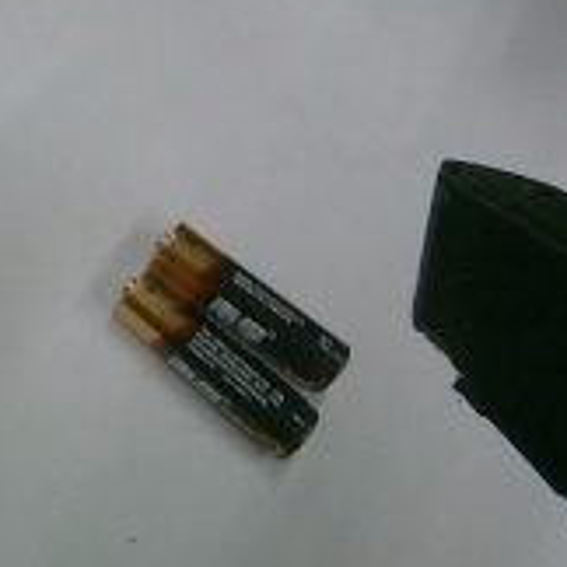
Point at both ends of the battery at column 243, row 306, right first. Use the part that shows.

column 337, row 375 and column 157, row 242

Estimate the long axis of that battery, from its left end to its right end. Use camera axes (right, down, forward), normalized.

[0.79, 0.59, 0.19]

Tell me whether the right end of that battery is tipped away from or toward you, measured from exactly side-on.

away

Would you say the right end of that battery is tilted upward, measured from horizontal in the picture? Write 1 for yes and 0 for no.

0

